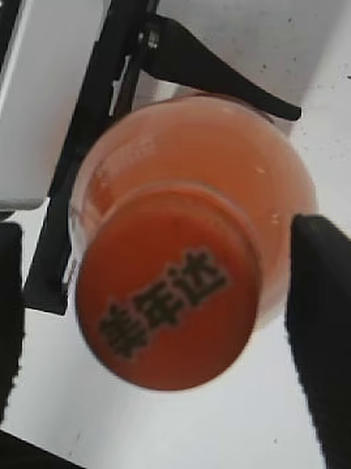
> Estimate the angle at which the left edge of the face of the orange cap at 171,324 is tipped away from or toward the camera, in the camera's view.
2° away
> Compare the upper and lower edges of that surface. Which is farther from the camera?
lower
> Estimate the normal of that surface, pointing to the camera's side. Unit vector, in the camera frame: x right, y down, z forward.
[-0.02, 0.34, -0.94]
